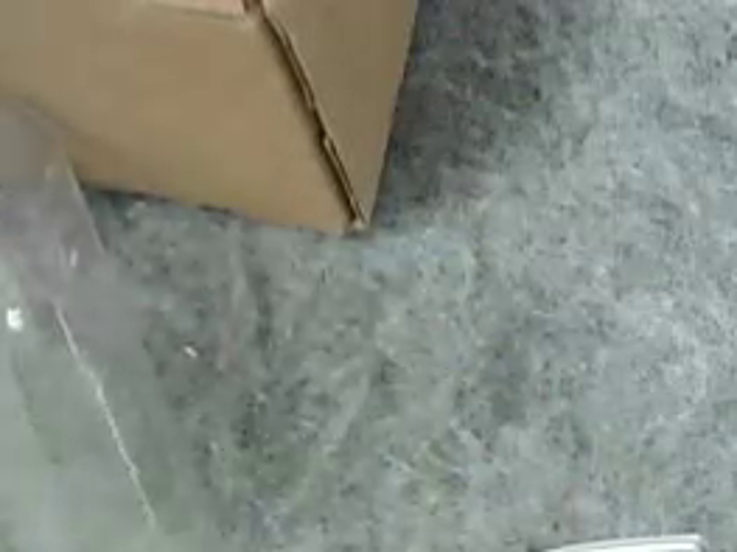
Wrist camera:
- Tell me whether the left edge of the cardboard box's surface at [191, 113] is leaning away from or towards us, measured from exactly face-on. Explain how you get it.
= Normal (right, down, forward): [-0.24, 0.87, -0.43]
Result: away
